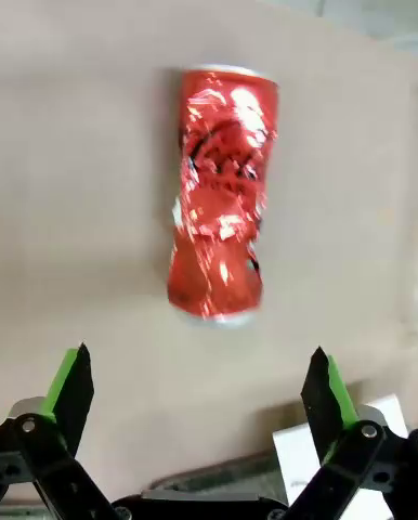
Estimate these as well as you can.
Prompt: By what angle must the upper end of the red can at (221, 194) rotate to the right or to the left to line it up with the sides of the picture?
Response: Turn it 5° to the left.

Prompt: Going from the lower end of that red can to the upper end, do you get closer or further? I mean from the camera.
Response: Closer.

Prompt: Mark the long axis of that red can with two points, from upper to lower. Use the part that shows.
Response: (231, 68) and (208, 319)

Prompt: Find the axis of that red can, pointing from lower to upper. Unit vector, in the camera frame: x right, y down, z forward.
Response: [0.09, -0.95, -0.31]

